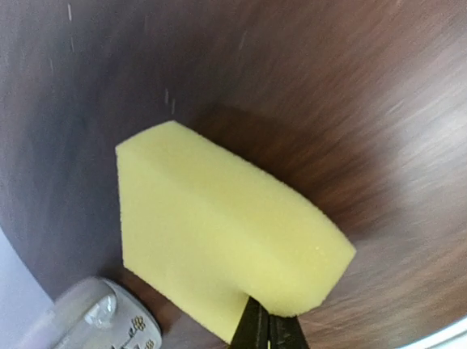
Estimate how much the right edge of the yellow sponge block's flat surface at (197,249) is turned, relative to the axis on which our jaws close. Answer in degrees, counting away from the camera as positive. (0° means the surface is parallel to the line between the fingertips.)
-28

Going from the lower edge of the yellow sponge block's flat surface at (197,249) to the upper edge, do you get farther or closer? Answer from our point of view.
closer

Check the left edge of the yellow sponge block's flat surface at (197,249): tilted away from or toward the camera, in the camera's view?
away

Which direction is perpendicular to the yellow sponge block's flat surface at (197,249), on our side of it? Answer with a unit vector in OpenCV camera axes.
x=-0.57, y=0.36, z=-0.74

